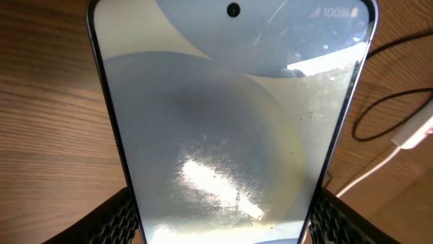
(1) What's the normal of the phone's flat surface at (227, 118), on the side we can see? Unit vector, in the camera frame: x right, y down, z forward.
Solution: (0.00, 0.48, -0.88)
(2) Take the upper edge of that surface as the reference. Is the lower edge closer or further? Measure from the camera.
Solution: Further
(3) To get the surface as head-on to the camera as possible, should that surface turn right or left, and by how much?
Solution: Turn it 3° left
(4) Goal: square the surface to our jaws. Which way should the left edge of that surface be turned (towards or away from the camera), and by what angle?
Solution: Turn it 1° away from the camera
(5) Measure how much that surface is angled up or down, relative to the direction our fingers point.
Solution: 3° down
